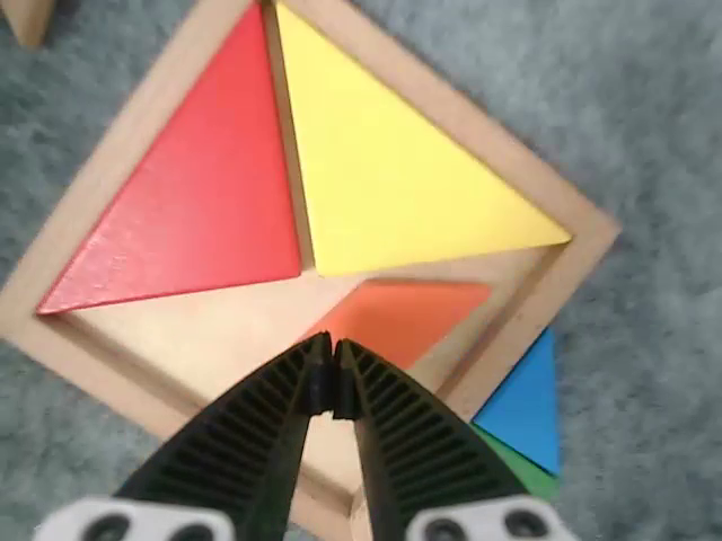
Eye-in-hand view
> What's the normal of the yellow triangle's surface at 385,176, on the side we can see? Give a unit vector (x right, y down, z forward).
x=0.05, y=0.14, z=-0.99
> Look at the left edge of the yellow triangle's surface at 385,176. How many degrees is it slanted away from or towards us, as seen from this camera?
Towards by 5 deg
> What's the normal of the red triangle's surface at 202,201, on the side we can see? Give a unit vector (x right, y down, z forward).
x=0.00, y=0.13, z=-0.99
